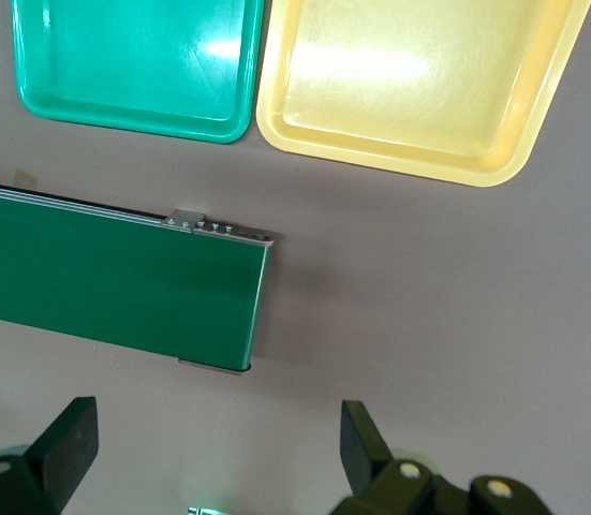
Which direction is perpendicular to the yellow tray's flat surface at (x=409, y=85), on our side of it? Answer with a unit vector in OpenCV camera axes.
(-0.03, 0.33, -0.94)
